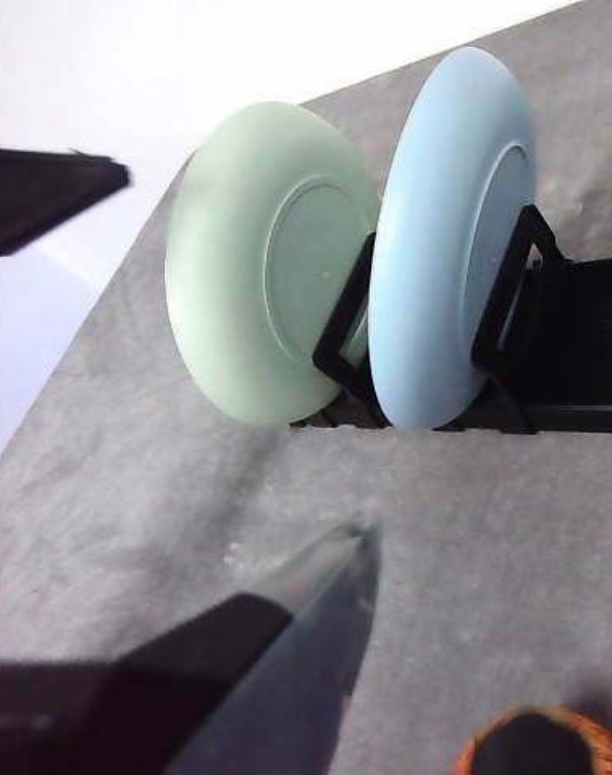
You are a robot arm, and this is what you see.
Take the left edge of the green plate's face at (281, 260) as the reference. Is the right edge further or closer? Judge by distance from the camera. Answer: Further.
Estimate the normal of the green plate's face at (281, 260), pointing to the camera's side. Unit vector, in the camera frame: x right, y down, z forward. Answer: (0.78, 0.15, -0.61)
